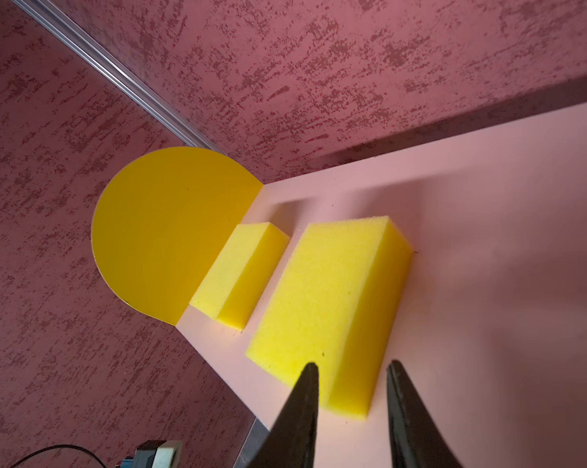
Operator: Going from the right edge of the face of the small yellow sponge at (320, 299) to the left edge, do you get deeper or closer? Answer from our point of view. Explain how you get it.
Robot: Normal (right, down, forward): (-0.72, -0.52, -0.46)
Result: Deeper.
